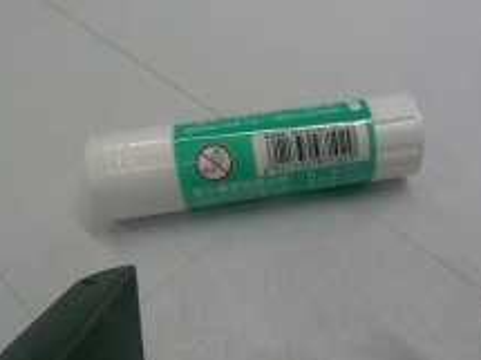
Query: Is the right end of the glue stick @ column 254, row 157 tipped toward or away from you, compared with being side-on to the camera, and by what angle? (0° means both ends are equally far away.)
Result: 2° away from me
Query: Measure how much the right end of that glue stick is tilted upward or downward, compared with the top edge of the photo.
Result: 9° upward
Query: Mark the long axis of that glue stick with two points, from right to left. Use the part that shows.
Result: column 422, row 132 and column 85, row 184
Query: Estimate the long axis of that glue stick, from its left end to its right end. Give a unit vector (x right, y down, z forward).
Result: [0.99, -0.16, 0.00]
